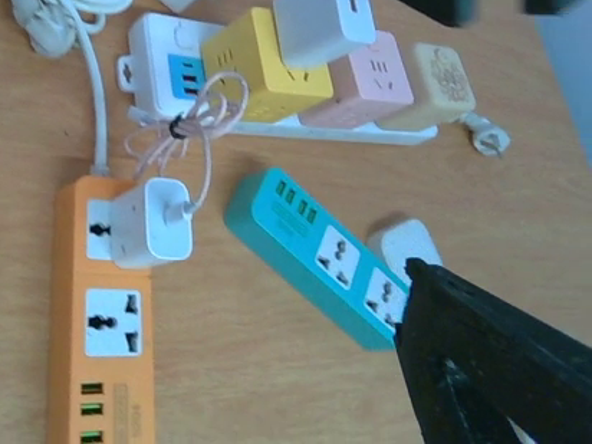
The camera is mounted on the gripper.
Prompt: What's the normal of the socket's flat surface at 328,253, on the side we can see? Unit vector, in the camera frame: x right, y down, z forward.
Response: [0.68, -0.20, -0.71]

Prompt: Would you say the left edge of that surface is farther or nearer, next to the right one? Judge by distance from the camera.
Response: nearer

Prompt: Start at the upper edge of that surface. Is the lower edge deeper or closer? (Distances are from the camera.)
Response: closer

